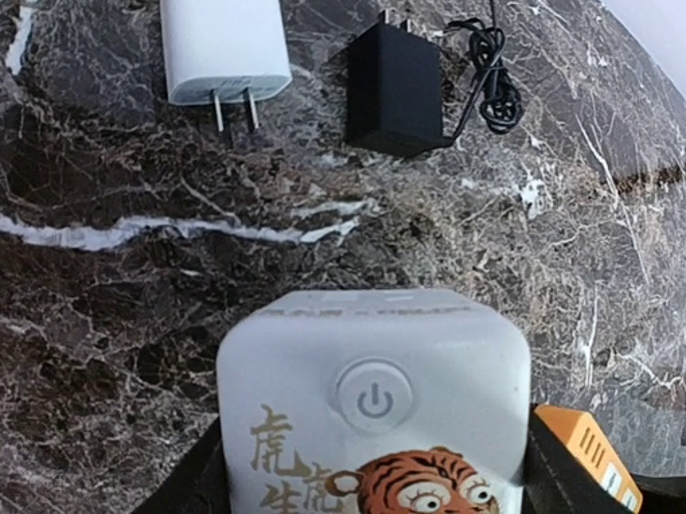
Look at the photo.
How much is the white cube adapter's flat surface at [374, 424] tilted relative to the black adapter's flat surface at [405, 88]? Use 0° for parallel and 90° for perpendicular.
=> 32°
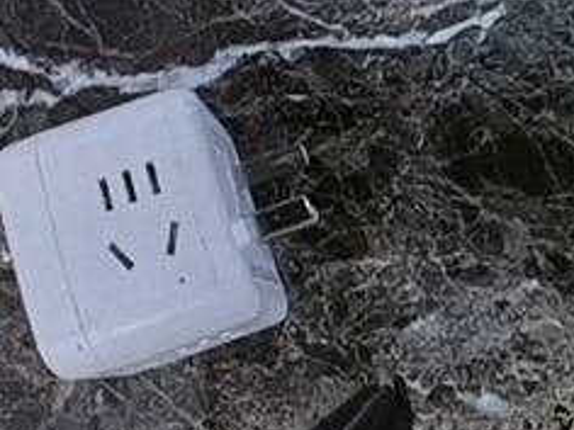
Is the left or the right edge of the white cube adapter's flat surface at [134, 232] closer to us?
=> right
